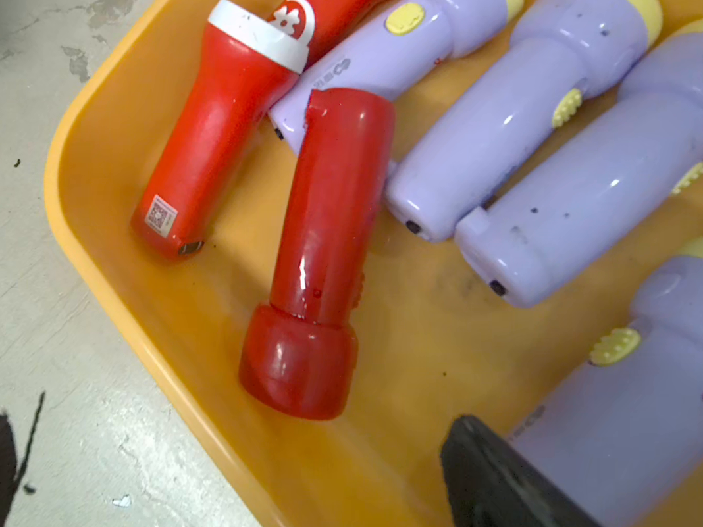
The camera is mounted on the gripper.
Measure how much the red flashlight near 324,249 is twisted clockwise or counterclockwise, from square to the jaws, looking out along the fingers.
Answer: Clockwise by 15 degrees.
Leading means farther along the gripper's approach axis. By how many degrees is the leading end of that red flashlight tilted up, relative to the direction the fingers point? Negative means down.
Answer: 61
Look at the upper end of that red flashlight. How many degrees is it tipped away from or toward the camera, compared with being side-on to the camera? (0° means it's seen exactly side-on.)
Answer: Toward the camera by 1 degree.
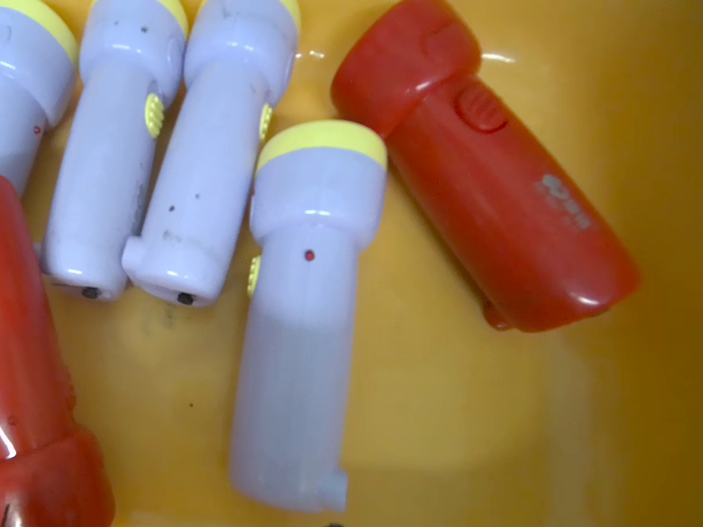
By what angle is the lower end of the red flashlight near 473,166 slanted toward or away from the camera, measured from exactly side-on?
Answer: Toward the camera by 8 degrees.
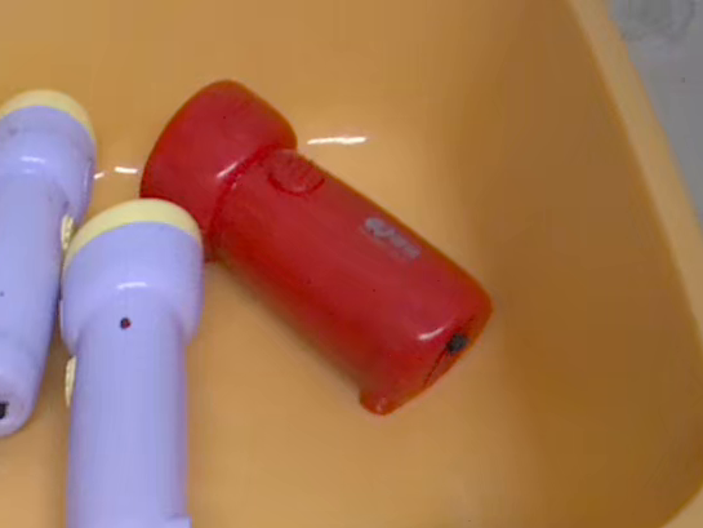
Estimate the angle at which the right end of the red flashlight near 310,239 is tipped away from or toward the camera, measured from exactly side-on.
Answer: Toward the camera by 23 degrees.
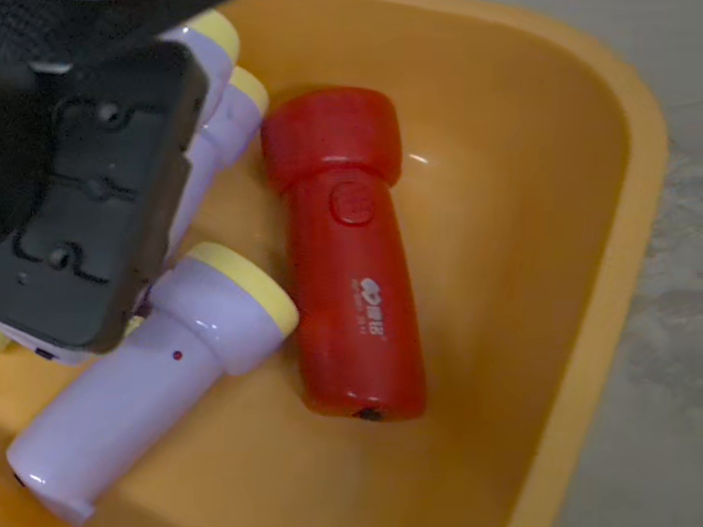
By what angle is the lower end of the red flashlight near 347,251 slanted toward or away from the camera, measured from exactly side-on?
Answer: Toward the camera by 19 degrees.
